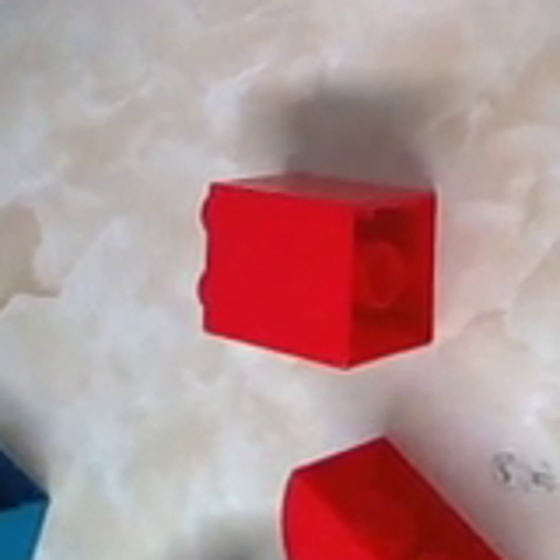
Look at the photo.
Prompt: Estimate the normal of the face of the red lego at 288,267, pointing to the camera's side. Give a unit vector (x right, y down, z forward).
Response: x=-0.62, y=0.14, z=-0.77

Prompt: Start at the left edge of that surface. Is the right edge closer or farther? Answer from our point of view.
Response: Closer

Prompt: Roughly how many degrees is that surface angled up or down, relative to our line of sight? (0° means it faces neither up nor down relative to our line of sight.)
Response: Down by 10 degrees

